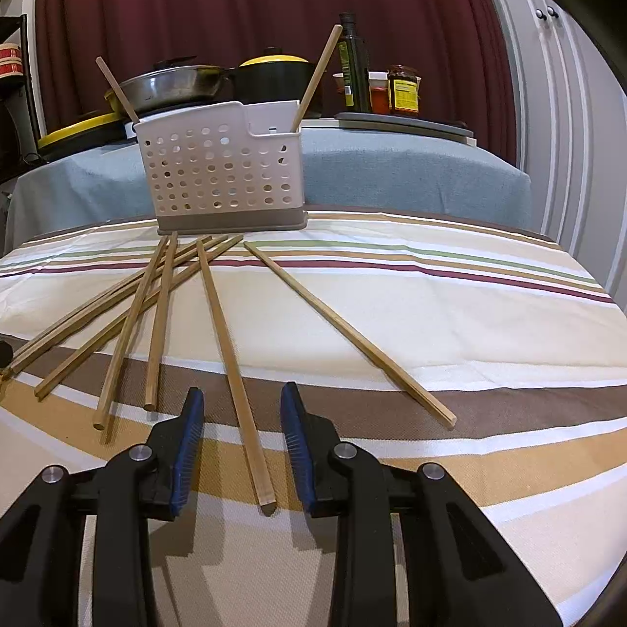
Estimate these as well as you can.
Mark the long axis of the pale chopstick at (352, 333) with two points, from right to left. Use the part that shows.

(452, 428) and (243, 244)

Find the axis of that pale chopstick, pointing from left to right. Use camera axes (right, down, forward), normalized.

(0.55, 0.49, -0.68)

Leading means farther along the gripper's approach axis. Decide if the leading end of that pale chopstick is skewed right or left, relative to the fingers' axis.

left

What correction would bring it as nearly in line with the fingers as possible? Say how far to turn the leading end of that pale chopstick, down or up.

turn it 18° down

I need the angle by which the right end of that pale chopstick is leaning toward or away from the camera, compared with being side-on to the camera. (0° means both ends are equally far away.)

45° toward the camera

